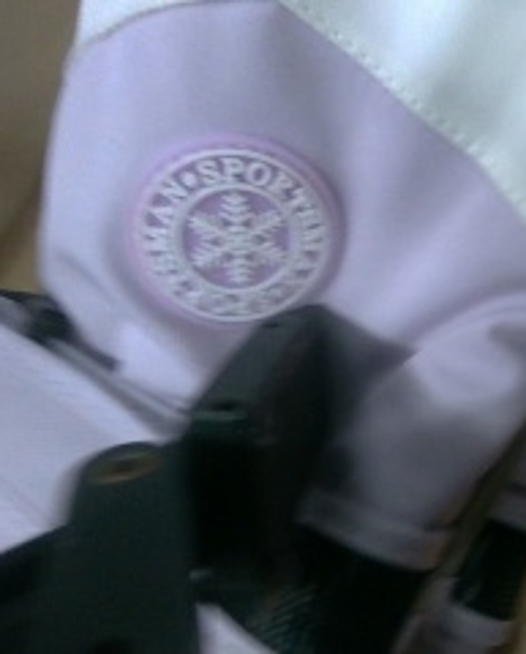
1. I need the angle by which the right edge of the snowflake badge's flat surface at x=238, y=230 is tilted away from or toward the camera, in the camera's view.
Toward the camera by 22°
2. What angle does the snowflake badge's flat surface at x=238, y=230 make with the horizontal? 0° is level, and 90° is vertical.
39°
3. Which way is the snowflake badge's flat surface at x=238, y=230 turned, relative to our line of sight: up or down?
Down
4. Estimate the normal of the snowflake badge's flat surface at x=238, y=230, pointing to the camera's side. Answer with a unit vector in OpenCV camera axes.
x=-0.34, y=0.30, z=-0.89
